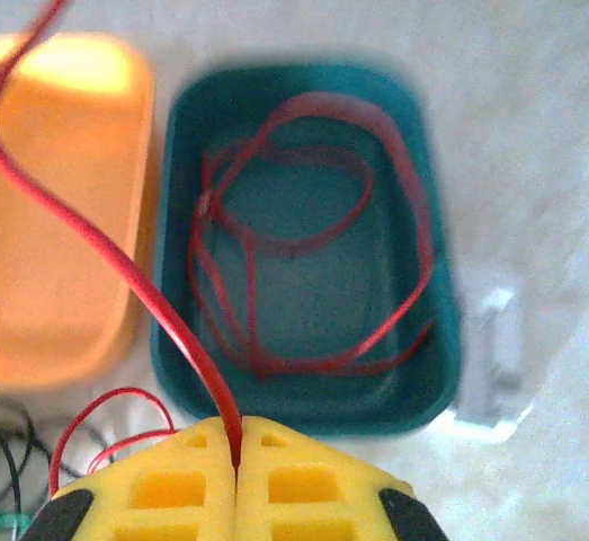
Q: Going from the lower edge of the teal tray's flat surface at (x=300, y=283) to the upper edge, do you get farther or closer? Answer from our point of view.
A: farther
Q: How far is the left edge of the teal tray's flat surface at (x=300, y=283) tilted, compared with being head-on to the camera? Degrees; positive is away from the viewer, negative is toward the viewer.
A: -5
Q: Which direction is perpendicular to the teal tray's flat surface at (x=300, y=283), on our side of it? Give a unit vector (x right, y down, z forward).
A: [0.06, -0.37, -0.93]
